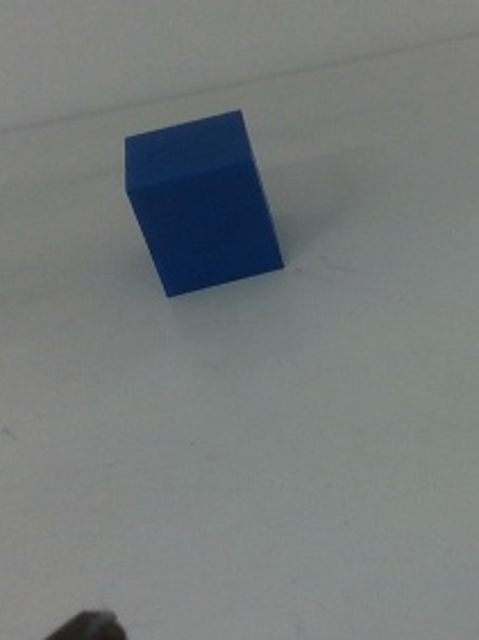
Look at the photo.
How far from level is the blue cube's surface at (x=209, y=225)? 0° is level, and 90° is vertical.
89°
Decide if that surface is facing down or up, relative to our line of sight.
down
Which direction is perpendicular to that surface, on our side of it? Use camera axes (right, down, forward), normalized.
[0.09, 0.54, -0.84]
